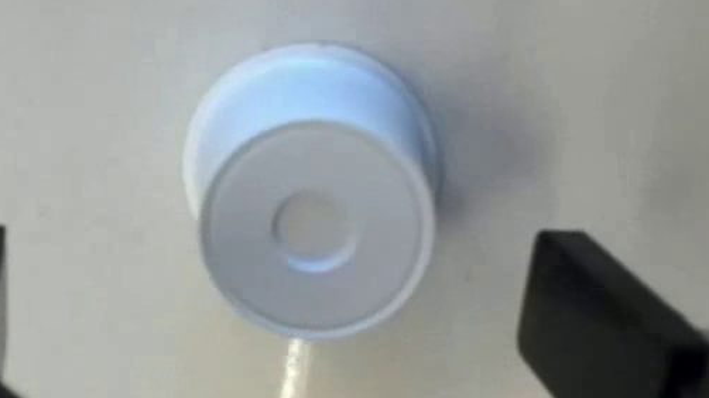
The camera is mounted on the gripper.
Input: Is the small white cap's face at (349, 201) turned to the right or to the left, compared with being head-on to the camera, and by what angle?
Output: Right by 4°
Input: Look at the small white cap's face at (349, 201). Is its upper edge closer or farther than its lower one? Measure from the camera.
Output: Closer
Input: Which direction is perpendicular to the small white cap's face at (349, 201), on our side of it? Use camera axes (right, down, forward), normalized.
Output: x=0.07, y=0.24, z=-0.97
